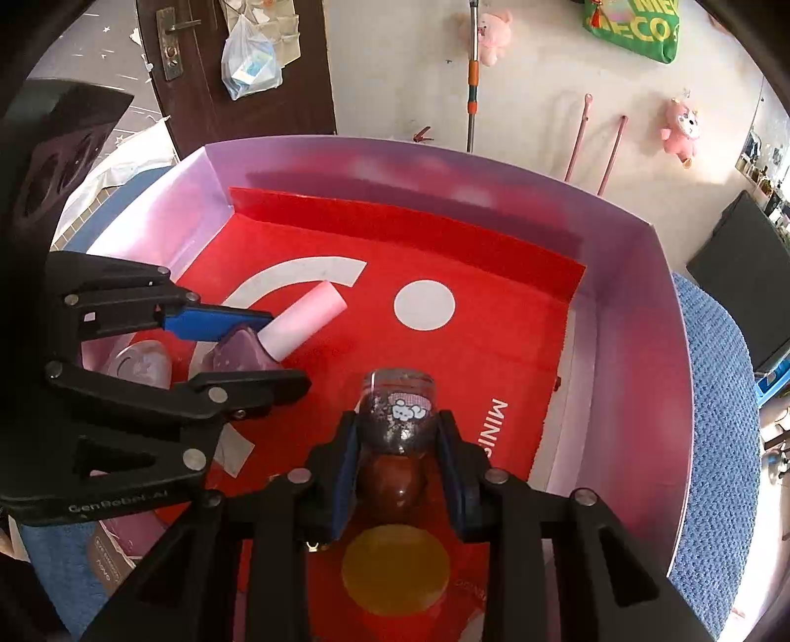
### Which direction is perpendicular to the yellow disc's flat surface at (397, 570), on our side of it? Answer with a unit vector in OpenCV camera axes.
x=-0.06, y=-0.56, z=-0.83

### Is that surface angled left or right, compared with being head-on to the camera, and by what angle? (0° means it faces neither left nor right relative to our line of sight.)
Left by 3°

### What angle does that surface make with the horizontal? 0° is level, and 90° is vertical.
2°

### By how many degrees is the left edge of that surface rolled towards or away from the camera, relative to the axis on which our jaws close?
Away by 4°

